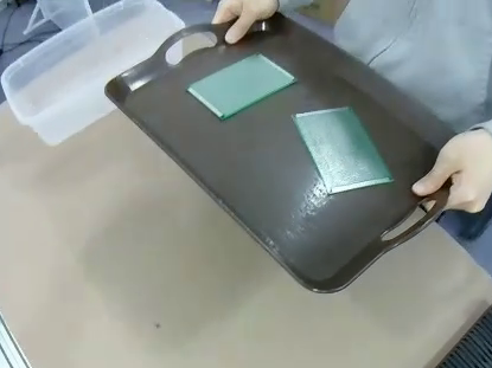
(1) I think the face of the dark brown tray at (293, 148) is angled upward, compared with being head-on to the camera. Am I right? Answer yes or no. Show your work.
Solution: Normal (right, down, forward): x=-0.01, y=-0.59, z=-0.81
Result: yes
